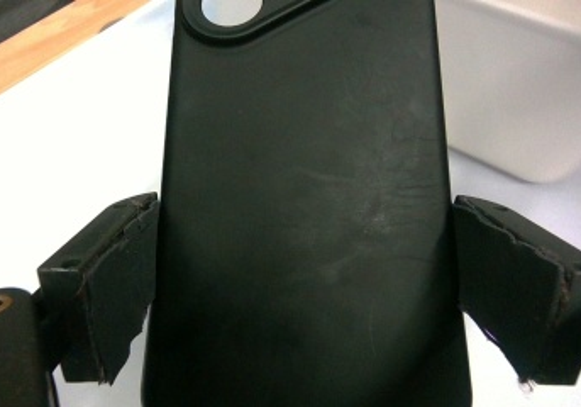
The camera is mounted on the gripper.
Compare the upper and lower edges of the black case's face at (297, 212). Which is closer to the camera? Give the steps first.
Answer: Normal (right, down, forward): x=0.03, y=-0.17, z=-0.99
Result: lower
